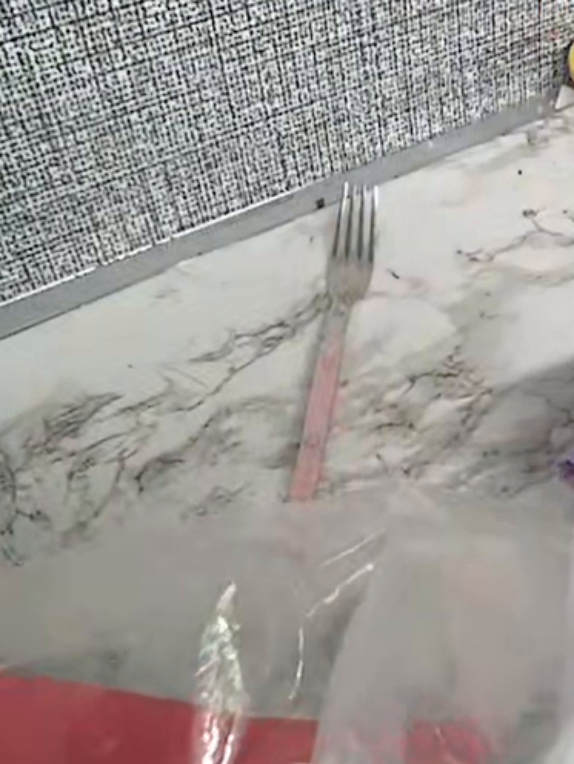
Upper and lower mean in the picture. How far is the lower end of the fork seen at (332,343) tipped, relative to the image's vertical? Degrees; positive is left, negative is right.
12
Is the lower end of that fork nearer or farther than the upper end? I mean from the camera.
Nearer.
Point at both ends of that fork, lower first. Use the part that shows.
(300,502) and (365,185)
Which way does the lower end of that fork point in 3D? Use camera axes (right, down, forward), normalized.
(-0.19, 0.78, -0.59)
